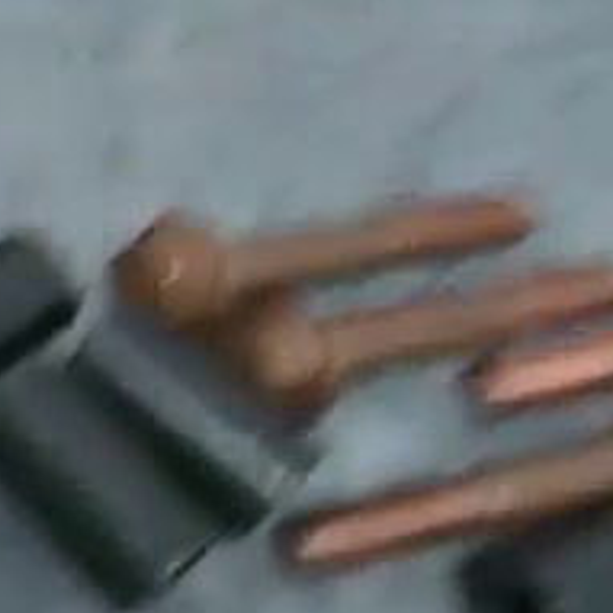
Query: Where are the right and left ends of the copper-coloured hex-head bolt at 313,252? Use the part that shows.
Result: 532,213 and 116,288
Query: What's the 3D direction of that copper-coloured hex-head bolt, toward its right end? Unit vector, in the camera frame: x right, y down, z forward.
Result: x=0.71, y=-0.15, z=0.69
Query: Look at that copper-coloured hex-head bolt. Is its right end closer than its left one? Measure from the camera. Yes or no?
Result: no
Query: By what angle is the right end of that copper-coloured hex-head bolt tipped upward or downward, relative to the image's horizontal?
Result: upward by 10°
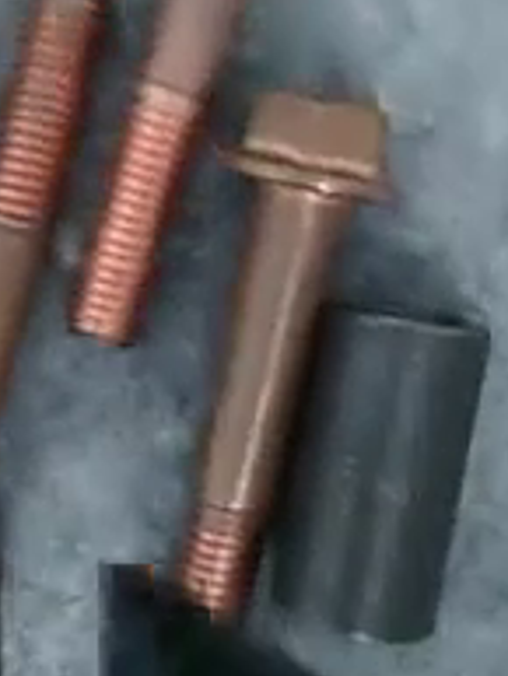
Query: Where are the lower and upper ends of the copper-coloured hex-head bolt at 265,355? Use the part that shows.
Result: 202,613 and 329,96
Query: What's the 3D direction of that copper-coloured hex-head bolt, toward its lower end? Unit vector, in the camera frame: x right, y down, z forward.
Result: x=-0.23, y=0.95, z=0.19
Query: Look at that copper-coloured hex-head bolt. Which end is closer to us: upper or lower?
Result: the upper end
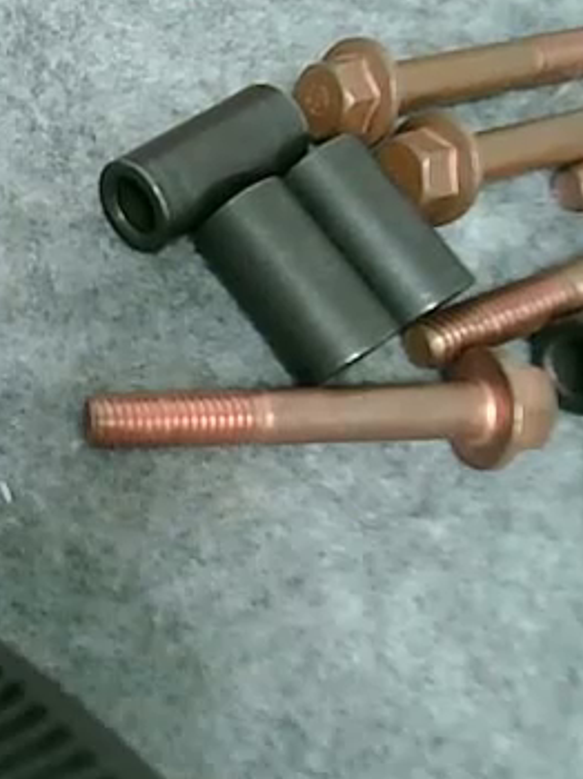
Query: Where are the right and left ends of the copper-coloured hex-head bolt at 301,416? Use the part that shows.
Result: 555,409 and 85,422
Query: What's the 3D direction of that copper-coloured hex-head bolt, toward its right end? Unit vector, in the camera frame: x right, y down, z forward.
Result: x=0.91, y=-0.02, z=0.40
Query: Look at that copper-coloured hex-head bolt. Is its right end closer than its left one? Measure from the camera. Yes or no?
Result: no
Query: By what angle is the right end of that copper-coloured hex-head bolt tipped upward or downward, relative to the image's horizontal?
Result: upward by 2°
